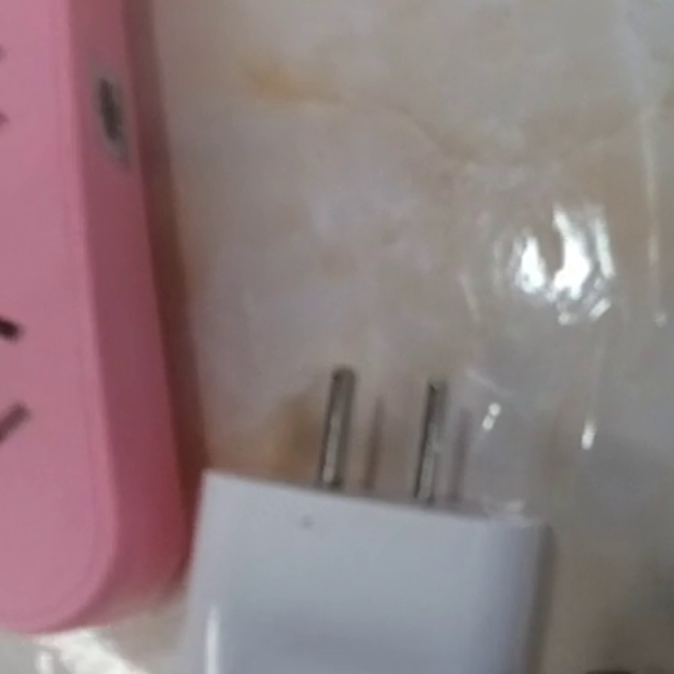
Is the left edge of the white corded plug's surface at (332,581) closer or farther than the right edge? Farther
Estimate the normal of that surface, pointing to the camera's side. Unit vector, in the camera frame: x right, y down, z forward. [-0.29, -0.14, -0.95]
